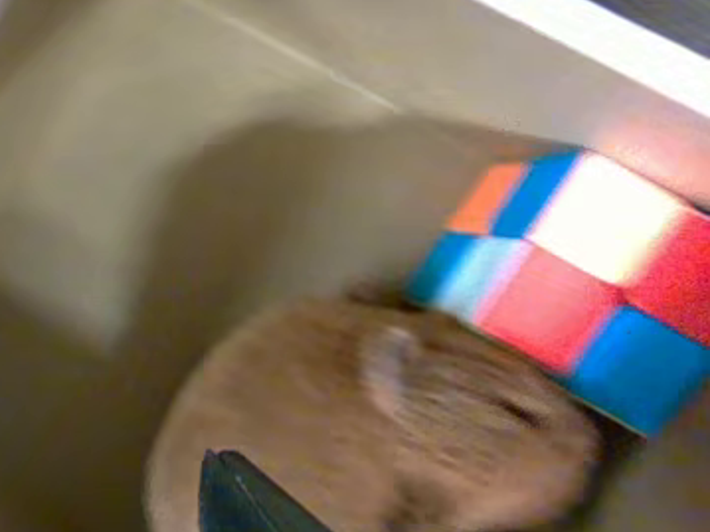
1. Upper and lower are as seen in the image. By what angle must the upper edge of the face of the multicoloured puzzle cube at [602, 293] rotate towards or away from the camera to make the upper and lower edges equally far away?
Turn it 7° away from the camera
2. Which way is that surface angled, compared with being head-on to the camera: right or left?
Right
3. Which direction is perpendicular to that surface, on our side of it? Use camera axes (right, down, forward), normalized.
(0.21, 0.08, -0.97)
